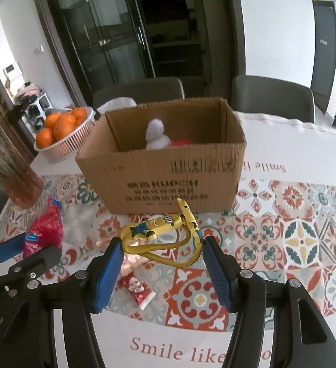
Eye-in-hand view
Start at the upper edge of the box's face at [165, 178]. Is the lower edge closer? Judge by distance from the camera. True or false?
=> False
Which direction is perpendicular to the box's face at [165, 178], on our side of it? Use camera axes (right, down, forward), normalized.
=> [-0.07, 0.77, -0.63]
